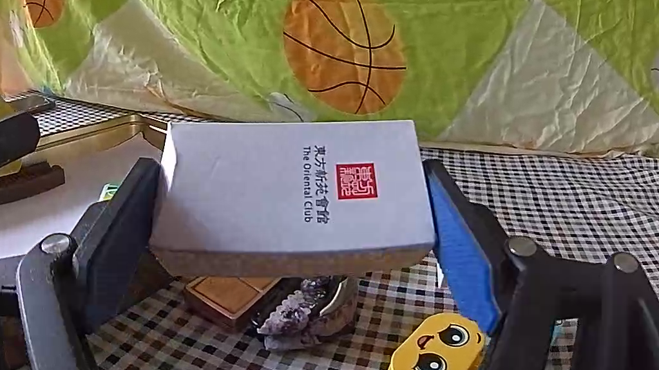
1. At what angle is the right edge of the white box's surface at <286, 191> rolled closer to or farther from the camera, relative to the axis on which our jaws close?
1° closer.
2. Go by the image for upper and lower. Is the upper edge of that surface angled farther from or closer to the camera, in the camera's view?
Farther.
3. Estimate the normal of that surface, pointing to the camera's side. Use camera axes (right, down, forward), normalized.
(0.08, -0.41, -0.91)
